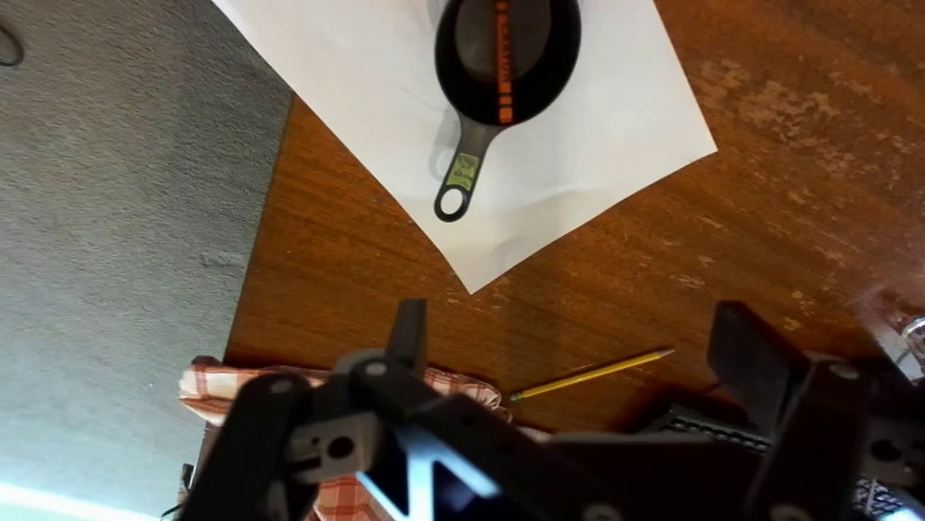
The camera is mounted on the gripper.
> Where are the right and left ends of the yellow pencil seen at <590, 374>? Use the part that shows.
<674, 350> and <510, 398>
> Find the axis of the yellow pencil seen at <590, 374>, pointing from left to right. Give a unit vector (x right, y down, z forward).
(0.91, -0.34, -0.24)
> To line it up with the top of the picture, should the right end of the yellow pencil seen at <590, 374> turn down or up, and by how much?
turn it 16° down
